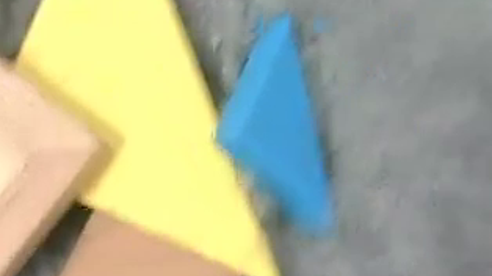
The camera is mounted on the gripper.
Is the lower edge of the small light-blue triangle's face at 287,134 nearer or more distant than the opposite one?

Nearer

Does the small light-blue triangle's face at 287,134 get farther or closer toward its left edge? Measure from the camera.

Closer

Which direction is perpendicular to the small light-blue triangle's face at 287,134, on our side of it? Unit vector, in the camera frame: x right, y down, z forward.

(0.66, -0.24, -0.71)

